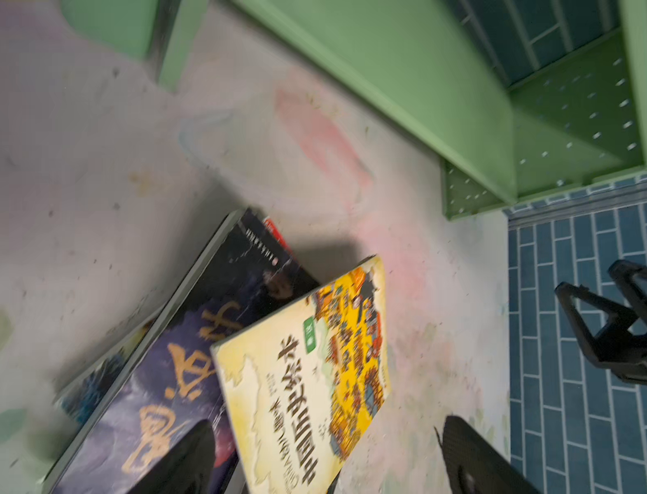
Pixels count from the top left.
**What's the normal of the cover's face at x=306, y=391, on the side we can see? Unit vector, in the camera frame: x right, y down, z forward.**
x=0.79, y=0.03, z=-0.62

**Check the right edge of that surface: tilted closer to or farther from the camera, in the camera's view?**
farther

